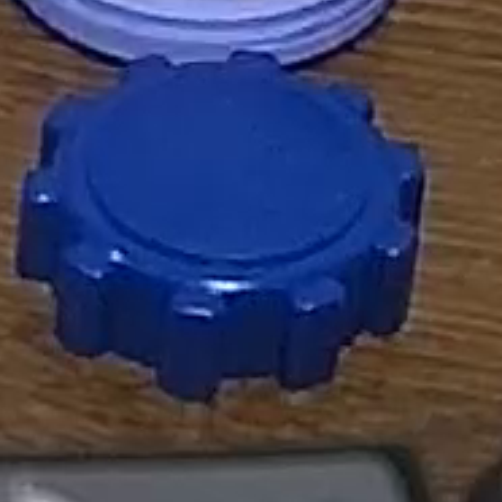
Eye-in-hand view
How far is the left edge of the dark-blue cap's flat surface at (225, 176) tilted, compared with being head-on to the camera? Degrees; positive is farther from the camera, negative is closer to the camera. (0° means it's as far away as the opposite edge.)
-8
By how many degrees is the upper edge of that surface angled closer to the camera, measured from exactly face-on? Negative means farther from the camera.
-48
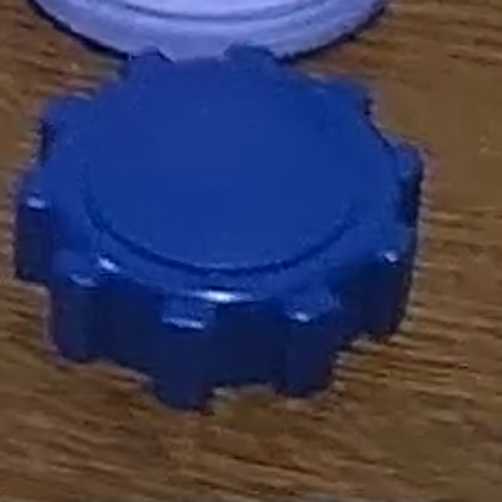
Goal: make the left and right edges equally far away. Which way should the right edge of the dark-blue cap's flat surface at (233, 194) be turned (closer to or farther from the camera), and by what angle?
turn it closer to the camera by 6 degrees
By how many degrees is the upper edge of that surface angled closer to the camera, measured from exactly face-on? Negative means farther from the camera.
-43
